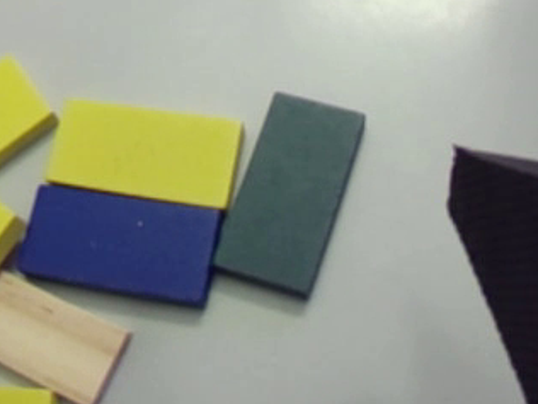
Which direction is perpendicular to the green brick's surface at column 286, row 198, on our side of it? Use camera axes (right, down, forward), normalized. [-0.04, -0.28, -0.96]
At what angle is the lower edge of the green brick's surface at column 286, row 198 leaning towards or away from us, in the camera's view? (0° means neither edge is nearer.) 16 degrees towards.
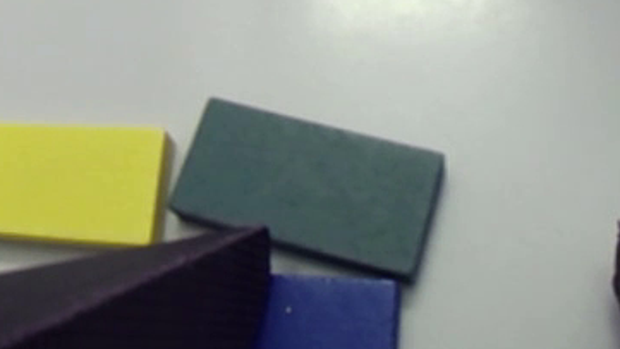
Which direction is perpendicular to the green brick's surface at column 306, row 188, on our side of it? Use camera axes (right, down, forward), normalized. [-0.16, -0.35, -0.92]
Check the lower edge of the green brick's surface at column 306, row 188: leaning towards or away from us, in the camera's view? Towards.
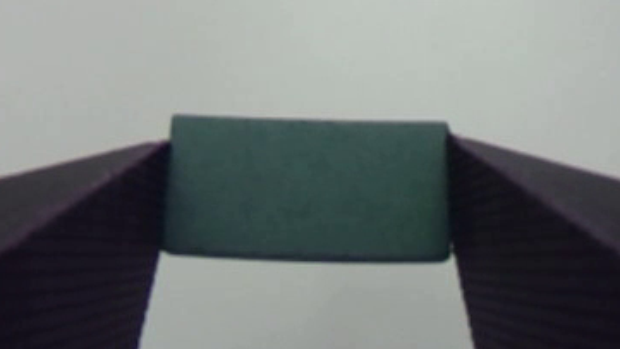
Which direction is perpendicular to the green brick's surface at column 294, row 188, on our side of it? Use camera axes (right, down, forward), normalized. [-0.04, -0.11, -0.99]
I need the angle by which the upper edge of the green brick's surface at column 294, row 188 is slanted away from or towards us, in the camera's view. 5 degrees away.
